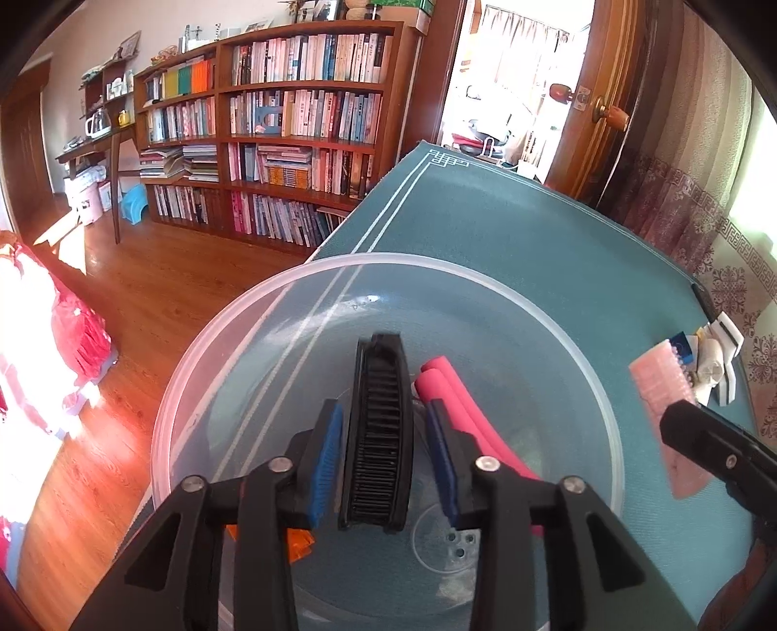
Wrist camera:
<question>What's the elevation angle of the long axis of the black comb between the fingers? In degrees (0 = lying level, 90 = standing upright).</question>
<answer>2°</answer>
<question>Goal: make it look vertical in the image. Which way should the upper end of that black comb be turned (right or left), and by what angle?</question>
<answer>Turn it 3° left</answer>
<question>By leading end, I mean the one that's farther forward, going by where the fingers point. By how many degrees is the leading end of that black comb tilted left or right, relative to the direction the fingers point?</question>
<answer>4° right</answer>
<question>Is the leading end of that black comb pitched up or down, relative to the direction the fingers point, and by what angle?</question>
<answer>37° up</answer>
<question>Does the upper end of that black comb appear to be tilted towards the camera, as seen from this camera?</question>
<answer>No</answer>
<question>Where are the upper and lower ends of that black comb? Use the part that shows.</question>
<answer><386, 333> and <374, 531></answer>
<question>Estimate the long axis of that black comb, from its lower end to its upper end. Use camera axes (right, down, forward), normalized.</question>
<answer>(0.04, -0.75, 0.66)</answer>
